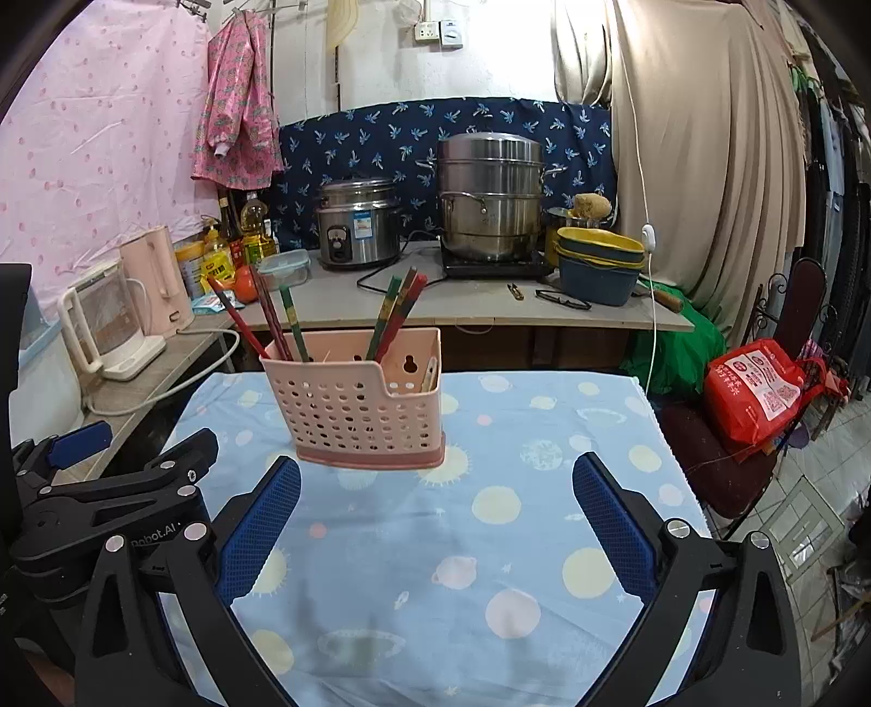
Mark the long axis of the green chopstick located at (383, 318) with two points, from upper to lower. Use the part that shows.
(398, 276) and (368, 360)
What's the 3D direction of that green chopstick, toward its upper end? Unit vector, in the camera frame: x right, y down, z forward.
[0.37, -0.76, -0.53]
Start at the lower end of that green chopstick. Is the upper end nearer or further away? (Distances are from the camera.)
Nearer
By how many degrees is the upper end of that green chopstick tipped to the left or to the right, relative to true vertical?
23° to the right
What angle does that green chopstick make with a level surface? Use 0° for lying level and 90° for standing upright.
66°
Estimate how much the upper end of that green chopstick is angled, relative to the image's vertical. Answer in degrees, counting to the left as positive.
-19
